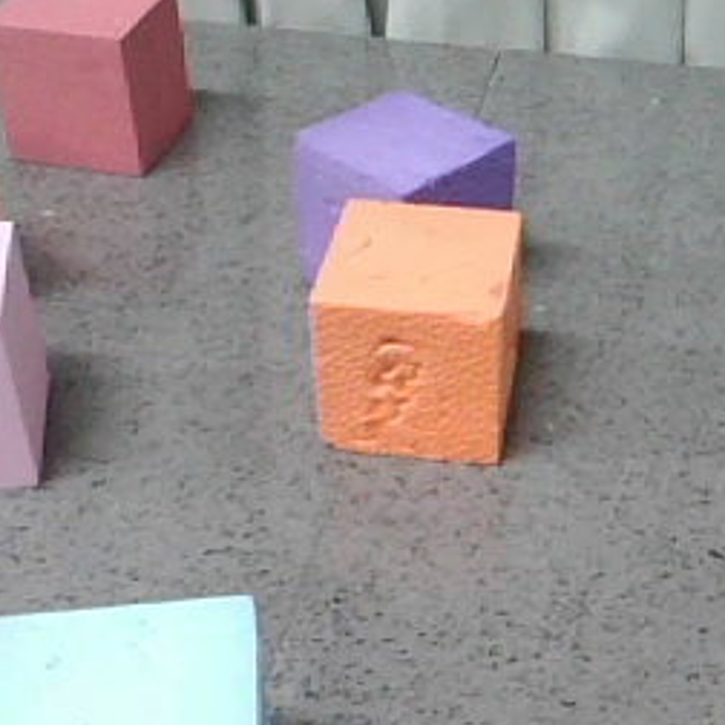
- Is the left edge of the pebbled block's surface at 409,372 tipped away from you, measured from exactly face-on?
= Yep
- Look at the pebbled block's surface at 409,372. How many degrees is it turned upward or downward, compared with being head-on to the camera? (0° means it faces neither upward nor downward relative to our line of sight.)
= Downward by 37 deg
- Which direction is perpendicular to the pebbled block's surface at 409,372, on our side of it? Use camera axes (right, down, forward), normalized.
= (-0.19, 0.59, -0.78)
